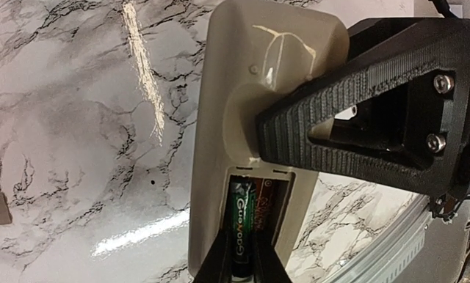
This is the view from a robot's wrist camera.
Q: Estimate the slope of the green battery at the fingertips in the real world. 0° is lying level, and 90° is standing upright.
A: 7 degrees.
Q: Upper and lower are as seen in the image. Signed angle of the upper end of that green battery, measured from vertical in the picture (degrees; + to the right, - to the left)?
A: 1
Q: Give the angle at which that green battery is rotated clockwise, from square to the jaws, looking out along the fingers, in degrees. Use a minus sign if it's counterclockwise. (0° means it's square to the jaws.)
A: 2
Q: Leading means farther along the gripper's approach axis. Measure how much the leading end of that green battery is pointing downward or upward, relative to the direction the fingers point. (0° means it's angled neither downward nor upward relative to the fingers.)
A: 57 degrees up.
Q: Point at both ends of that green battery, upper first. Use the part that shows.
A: (x=243, y=177) and (x=241, y=281)
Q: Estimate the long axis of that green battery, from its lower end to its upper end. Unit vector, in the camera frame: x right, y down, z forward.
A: (0.02, -1.00, 0.03)
